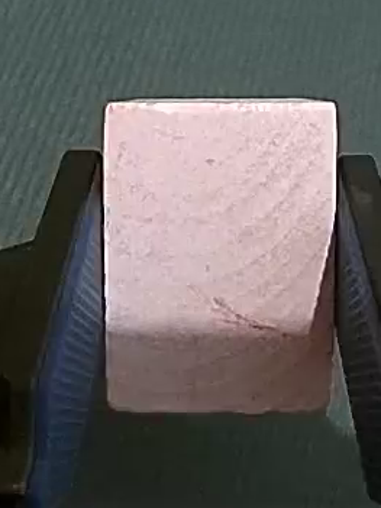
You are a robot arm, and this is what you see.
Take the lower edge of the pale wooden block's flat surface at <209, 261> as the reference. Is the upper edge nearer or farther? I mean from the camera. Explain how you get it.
Normal (right, down, forward): [-0.10, 0.23, -0.97]
Result: Nearer.

